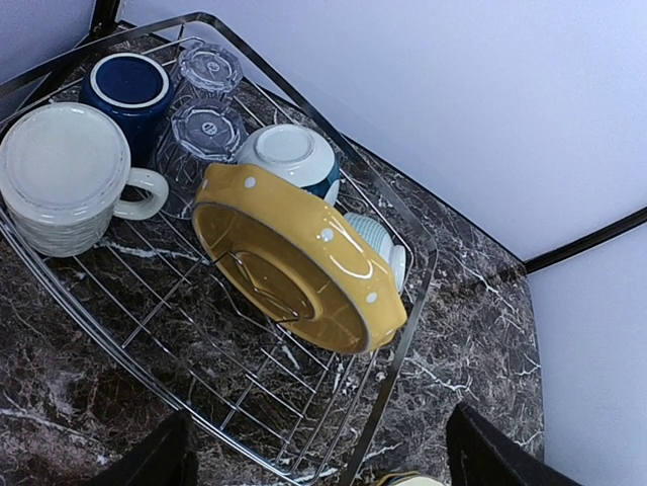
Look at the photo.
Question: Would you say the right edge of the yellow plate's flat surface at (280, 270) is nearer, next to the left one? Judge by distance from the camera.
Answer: Yes.

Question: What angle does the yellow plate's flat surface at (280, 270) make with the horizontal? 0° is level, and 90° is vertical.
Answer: 81 degrees.

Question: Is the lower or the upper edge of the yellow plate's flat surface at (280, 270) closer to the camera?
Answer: Upper.

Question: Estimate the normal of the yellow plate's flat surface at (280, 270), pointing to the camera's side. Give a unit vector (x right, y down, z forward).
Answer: (-0.52, 0.66, -0.55)

